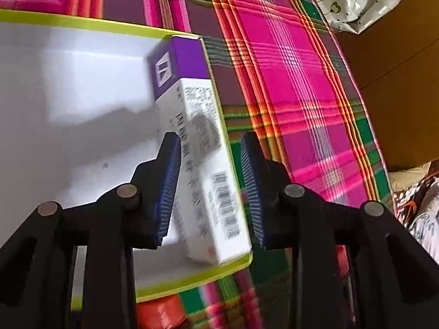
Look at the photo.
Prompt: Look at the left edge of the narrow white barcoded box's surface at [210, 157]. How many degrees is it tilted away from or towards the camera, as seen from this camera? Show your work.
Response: Normal (right, down, forward): [0.51, -0.18, -0.84]
Result: Towards by 30 deg

